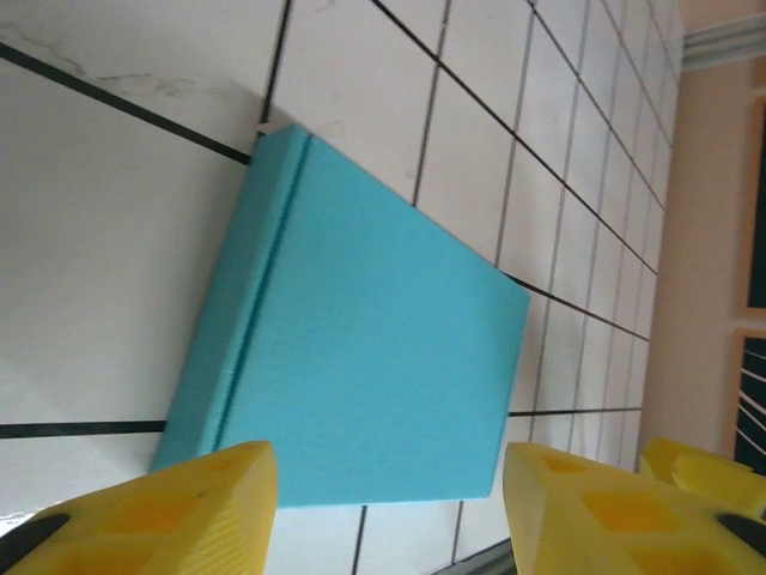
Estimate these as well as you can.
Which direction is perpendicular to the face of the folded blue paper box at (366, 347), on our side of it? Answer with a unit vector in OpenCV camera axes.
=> (0.75, 0.05, -0.66)
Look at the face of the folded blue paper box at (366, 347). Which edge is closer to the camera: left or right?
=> The left edge
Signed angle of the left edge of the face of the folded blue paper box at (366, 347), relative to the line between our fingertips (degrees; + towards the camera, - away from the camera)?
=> 48
